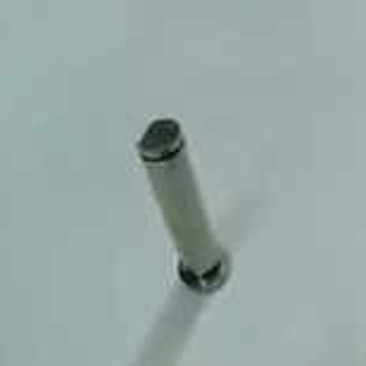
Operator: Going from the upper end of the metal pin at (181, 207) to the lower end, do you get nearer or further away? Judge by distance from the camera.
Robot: Further away
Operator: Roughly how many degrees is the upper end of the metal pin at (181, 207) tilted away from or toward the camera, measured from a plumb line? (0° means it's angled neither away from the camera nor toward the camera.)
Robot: 1 degree toward the camera
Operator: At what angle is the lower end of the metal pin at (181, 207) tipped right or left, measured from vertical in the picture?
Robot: 20 degrees right
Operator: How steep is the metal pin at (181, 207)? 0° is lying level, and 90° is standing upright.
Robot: 89 degrees
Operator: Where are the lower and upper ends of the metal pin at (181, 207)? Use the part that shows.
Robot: (214, 290) and (152, 122)
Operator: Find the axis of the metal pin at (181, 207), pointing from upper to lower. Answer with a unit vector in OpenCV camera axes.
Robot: x=0.23, y=0.66, z=0.72
